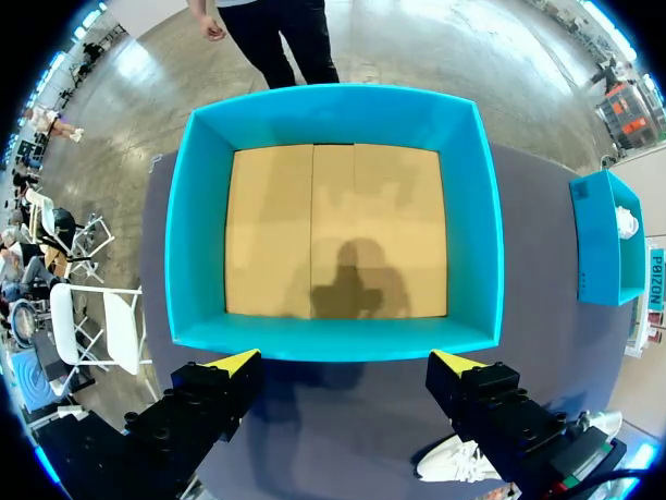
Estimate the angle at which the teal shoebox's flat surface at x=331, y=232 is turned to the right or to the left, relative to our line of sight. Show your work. Normal (right, down, forward): [-0.05, -0.07, -1.00]
Result: 3° left
